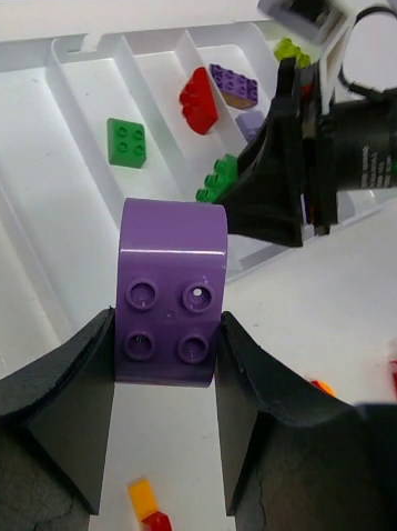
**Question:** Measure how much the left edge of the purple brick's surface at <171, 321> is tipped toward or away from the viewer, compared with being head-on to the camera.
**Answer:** toward by 1 degree

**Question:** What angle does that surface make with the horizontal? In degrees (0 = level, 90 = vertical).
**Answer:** 44 degrees

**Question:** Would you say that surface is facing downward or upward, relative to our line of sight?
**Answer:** down

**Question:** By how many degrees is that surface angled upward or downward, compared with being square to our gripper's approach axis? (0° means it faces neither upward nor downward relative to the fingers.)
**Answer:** up by 30 degrees

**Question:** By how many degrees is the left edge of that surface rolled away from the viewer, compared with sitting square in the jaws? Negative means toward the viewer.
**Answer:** -3

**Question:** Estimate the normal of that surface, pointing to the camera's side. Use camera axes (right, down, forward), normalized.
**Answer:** [0.07, 0.35, -0.93]

